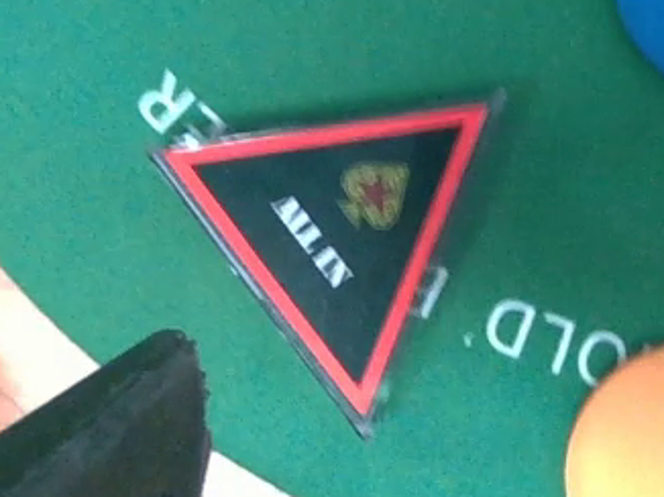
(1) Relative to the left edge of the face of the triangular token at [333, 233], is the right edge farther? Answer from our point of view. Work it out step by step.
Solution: Normal (right, down, forward): (-0.15, 0.16, -0.98)
Result: No
